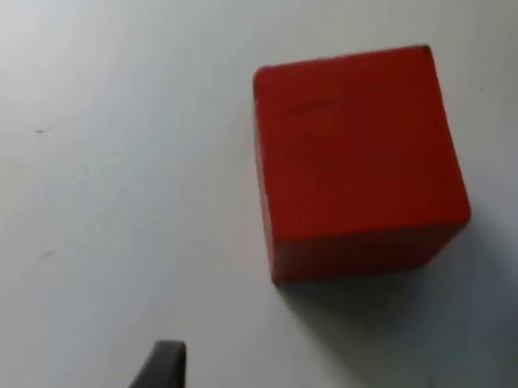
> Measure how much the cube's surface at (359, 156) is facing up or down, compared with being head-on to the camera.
25 deg up
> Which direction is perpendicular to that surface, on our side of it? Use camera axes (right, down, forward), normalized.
[-0.01, -0.36, -0.93]
